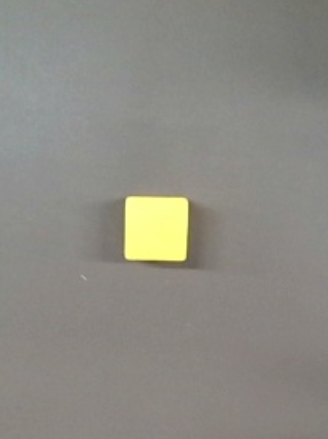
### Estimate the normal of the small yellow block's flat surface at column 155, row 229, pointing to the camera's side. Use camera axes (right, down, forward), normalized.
x=0.00, y=0.00, z=-1.00

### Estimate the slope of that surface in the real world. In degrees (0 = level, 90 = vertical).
1°

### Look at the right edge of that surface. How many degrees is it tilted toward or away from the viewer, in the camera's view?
Toward the viewer by 1°

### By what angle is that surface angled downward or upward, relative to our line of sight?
Downward by 1°

